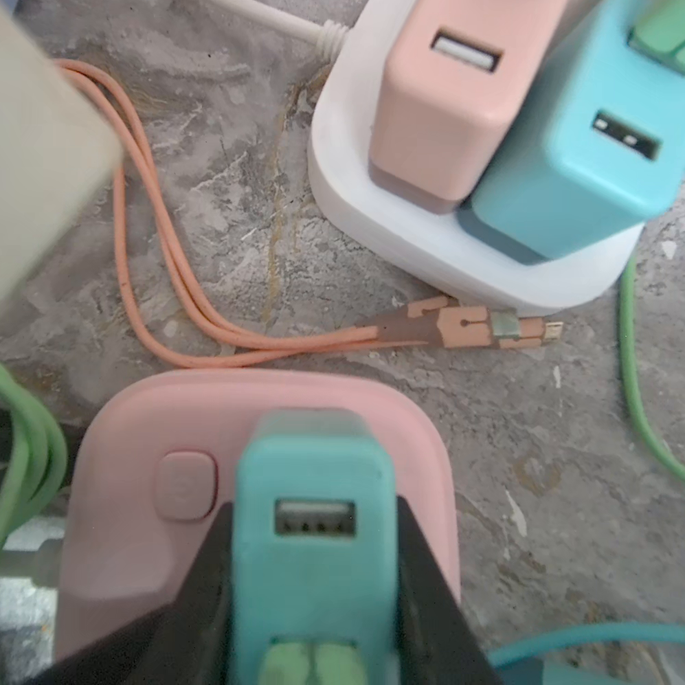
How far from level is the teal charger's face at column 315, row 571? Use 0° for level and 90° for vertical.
3°

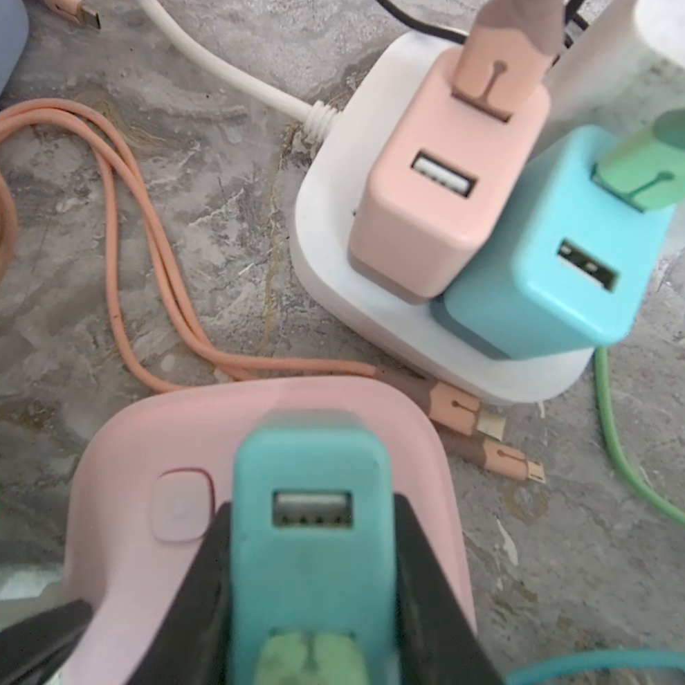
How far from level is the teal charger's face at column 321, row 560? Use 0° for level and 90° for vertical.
6°

